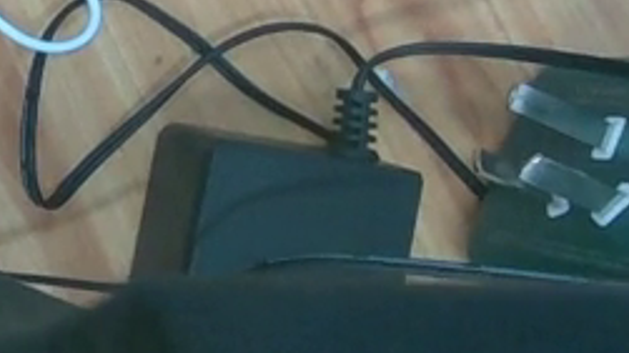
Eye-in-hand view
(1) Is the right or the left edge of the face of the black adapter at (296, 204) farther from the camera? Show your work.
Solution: Normal (right, down, forward): (0.42, 0.10, -0.90)
Result: the right edge
